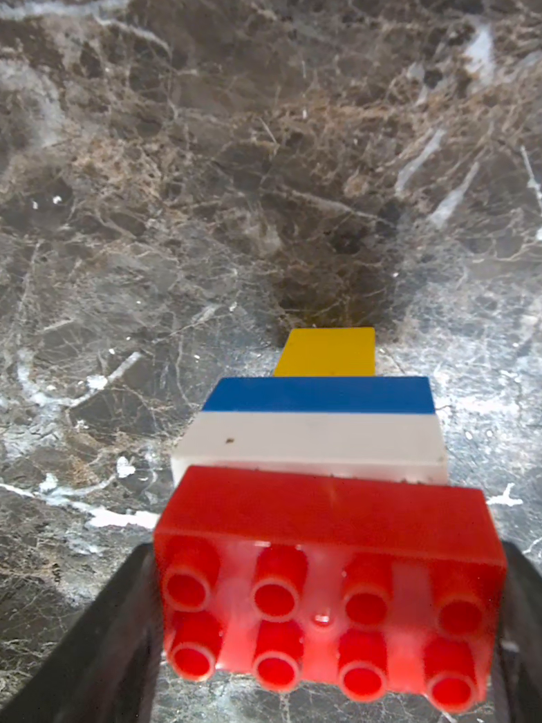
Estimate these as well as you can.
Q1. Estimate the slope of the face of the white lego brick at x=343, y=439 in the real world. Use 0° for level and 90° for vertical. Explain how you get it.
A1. Normal (right, down, forward): [-0.02, -0.89, -0.45]
Up: [-0.19, 0.42, -0.89]
Result: 88 degrees

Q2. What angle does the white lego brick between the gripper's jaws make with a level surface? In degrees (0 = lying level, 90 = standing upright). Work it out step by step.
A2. Ends: right x=447, y=449; left x=173, y=438
Axis, left to right (right, down, forward): [0.99, 0.04, -0.14]
Up: [-0.19, 0.42, -0.89]
Result: 3 degrees

